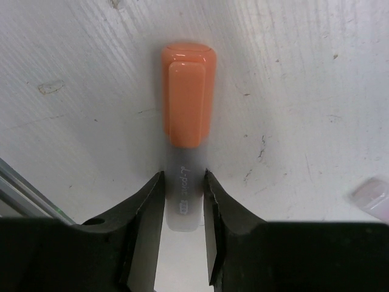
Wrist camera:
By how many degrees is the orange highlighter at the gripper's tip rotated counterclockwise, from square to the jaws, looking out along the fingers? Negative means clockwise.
-3
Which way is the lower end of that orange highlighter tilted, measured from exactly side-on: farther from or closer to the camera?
Farther
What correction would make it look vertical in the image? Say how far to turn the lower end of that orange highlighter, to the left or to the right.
Turn it right by 3 degrees
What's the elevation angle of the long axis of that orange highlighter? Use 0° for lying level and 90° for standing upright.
3 degrees
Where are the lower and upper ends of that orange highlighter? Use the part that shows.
(182, 231) and (191, 43)
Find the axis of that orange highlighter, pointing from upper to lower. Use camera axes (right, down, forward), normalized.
(-0.06, 0.79, 0.61)
